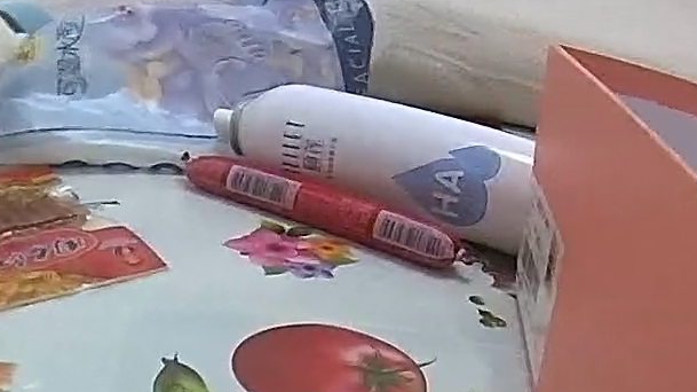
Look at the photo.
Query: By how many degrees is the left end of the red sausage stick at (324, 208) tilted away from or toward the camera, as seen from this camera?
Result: 28 degrees away from the camera.
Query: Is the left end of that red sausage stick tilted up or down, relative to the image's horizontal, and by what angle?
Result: 19 degrees up.
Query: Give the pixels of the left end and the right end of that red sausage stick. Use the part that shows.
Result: (186, 165) and (459, 261)
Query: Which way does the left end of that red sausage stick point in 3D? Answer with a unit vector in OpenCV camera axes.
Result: x=-0.85, y=-0.28, z=0.44
